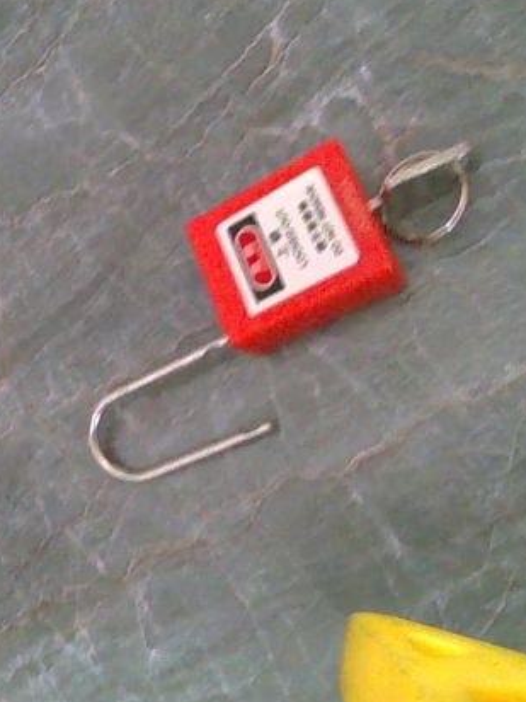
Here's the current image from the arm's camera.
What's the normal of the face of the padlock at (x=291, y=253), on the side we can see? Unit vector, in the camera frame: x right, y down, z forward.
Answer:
x=-0.32, y=-0.11, z=-0.94
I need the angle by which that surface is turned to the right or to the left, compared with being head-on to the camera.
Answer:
17 degrees to the left
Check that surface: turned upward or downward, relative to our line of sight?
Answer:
Upward
